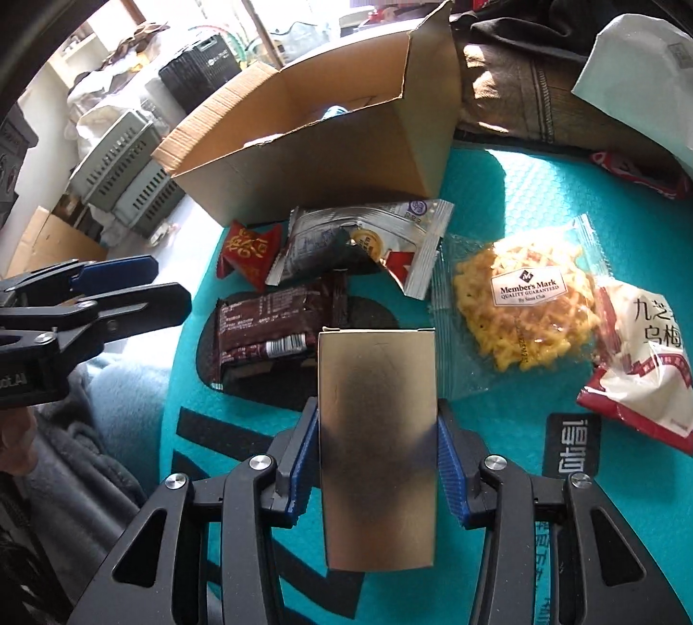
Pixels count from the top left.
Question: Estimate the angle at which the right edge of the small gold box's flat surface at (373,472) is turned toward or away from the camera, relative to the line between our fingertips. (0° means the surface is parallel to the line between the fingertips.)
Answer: 3 degrees away from the camera

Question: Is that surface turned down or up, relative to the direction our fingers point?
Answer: Up

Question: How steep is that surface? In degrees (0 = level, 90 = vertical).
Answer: 18 degrees

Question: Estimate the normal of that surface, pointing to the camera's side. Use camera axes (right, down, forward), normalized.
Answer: [-0.04, -0.31, -0.95]

